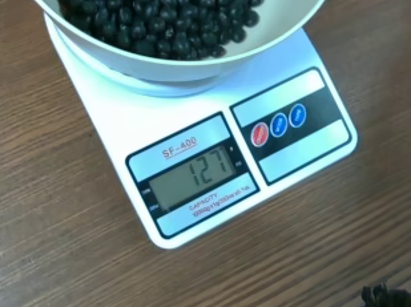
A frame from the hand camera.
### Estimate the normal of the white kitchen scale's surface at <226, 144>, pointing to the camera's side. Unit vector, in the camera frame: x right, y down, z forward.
[0.22, -0.10, -0.97]

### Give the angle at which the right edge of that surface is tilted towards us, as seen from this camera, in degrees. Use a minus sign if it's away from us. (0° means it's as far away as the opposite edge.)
-15

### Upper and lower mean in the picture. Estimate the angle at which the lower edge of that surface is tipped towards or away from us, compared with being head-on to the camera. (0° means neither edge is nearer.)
7° towards us

